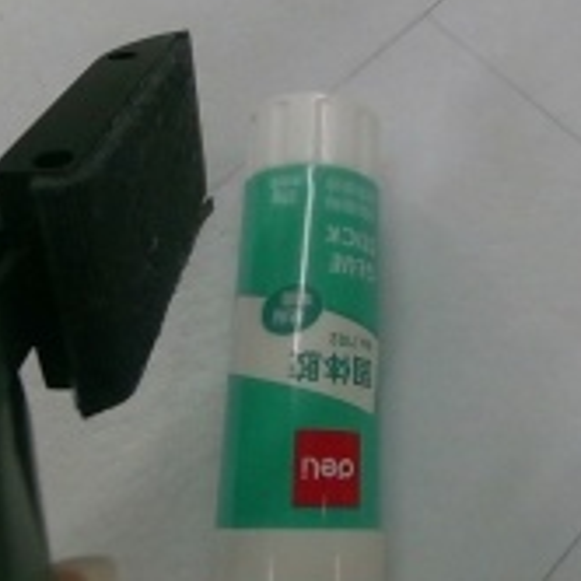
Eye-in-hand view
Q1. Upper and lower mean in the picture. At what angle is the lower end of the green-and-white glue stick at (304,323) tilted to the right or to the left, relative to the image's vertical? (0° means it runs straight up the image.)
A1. 1 degree left

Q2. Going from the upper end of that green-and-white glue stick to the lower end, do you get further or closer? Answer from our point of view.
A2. Closer

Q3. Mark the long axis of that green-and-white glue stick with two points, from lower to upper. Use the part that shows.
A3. (299,579) and (308,95)

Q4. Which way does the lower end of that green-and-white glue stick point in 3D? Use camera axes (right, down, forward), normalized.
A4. (-0.02, 0.96, -0.29)

